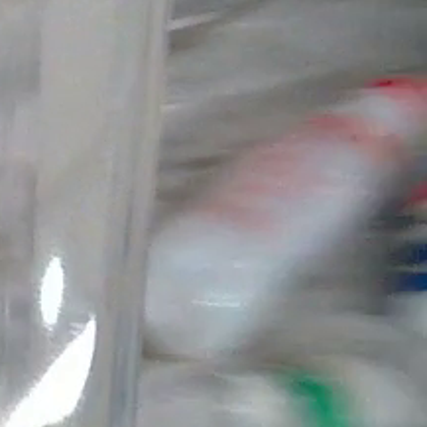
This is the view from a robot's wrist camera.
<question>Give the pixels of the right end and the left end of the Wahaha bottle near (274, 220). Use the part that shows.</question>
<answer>(420, 78) and (150, 342)</answer>
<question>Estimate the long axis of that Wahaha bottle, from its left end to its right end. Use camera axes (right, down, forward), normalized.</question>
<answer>x=0.49, y=-0.50, z=0.72</answer>
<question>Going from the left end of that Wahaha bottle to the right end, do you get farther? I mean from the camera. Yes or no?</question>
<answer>Yes.</answer>
